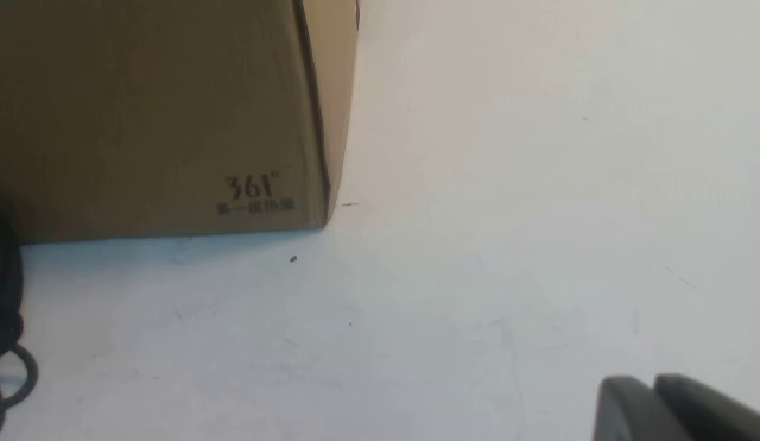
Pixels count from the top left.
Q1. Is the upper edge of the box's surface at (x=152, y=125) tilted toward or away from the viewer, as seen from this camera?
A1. Toward the viewer

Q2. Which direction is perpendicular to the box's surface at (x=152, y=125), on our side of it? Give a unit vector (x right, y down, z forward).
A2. x=-0.01, y=0.71, z=-0.70

